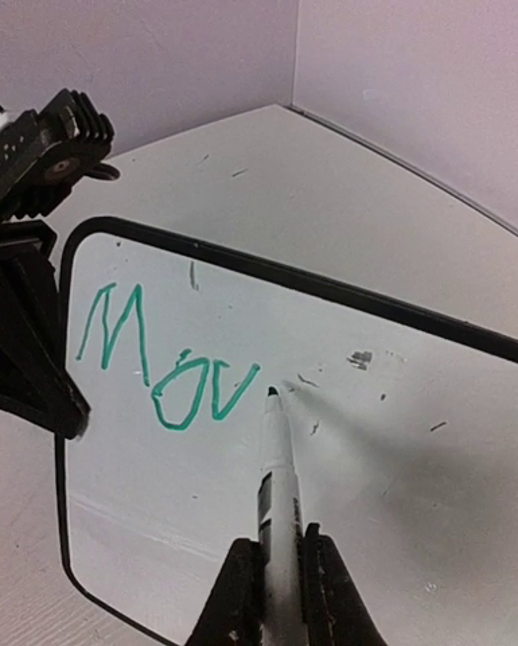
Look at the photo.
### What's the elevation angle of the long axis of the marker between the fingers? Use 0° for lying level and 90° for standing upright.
24 degrees

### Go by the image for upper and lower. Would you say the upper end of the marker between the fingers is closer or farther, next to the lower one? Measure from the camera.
farther

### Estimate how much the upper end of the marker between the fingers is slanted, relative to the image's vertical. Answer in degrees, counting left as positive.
2

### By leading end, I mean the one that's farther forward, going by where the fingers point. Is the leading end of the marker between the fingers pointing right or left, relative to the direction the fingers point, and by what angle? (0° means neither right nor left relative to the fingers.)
left by 1 degree

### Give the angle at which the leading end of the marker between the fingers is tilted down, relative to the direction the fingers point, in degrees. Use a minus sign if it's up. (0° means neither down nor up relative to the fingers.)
2

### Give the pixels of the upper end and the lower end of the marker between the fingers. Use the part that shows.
(276,386) and (283,645)

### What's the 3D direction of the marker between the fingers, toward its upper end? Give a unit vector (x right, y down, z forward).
(0.02, -0.42, 0.91)

